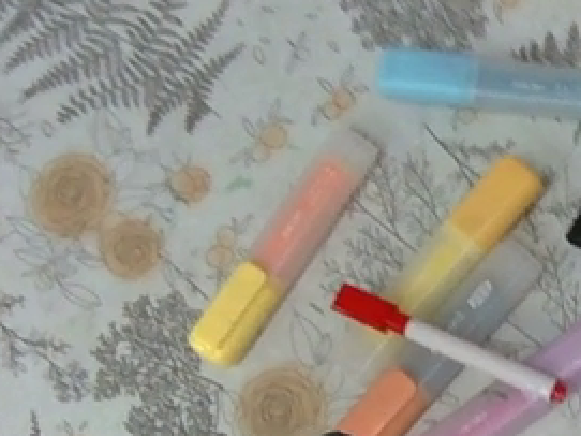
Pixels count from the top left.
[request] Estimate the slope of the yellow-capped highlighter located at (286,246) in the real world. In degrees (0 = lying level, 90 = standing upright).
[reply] 3 degrees
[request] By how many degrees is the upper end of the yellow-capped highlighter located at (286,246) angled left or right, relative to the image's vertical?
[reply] 36 degrees right
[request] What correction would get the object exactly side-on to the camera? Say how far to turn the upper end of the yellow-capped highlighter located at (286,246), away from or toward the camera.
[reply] turn it 3 degrees toward the camera
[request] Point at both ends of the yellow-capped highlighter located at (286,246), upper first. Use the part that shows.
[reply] (365,138) and (206,358)
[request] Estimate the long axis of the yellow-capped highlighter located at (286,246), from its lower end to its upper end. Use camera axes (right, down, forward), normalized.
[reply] (0.57, -0.82, 0.07)
